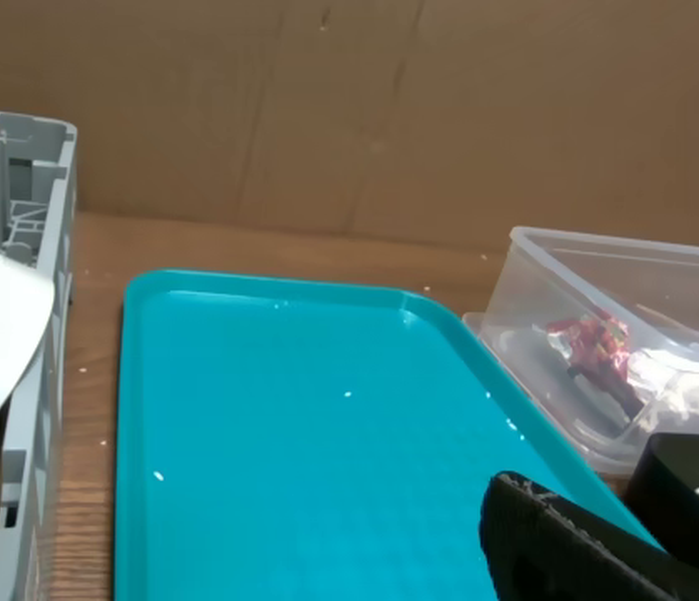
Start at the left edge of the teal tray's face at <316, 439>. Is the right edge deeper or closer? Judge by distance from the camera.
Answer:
Deeper.
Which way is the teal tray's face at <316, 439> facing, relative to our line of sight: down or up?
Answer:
Up.
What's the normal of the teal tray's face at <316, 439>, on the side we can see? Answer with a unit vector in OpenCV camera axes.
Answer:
(0.29, -0.84, -0.46)
